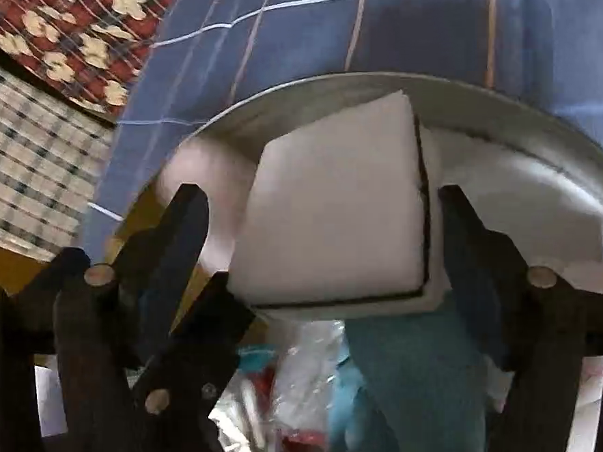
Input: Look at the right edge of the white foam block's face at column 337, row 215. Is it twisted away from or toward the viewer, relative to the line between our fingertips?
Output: Toward the viewer
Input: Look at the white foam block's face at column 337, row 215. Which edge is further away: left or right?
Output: The left edge
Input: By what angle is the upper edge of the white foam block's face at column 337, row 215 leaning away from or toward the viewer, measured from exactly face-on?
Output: Away from the viewer by 27 degrees
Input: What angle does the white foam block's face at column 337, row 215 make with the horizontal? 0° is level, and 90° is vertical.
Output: 12 degrees
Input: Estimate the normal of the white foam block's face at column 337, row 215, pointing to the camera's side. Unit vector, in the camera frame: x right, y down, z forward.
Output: x=-0.51, y=-0.40, z=-0.76
